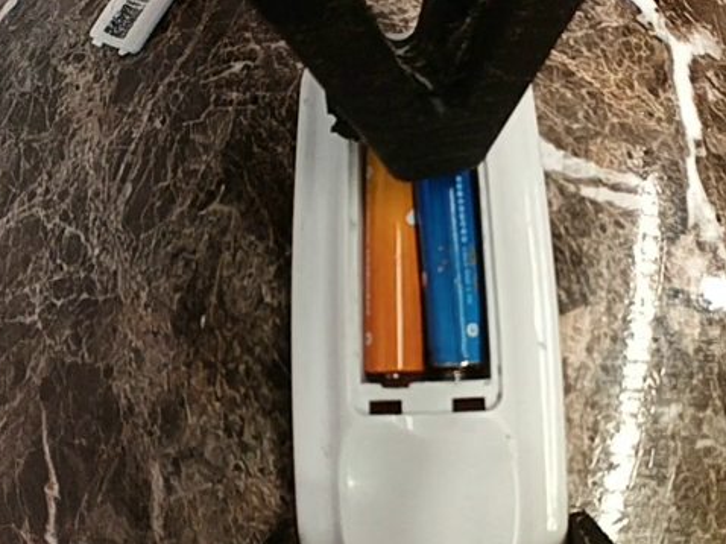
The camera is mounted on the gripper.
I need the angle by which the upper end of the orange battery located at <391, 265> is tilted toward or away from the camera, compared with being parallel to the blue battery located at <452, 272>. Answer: away by 2°
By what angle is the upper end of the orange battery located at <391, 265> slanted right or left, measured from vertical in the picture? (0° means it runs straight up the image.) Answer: left by 3°
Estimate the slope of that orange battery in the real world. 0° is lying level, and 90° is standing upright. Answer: 0°
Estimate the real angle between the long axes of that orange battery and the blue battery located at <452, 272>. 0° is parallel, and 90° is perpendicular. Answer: 2°
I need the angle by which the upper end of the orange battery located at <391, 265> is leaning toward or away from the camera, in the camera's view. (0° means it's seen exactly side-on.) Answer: away by 15°
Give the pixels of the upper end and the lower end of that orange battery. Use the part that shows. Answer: <385, 150> and <398, 380>
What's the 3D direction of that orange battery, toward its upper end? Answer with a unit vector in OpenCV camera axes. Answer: x=-0.04, y=-0.97, z=0.23
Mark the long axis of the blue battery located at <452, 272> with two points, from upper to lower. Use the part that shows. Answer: <444, 175> and <459, 368>
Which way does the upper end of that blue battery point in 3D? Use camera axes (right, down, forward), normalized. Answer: x=-0.04, y=-0.98, z=0.19
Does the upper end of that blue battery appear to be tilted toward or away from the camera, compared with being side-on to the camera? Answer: away
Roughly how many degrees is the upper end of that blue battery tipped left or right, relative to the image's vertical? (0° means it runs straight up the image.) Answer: left by 4°
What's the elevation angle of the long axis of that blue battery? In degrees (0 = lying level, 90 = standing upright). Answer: 2°
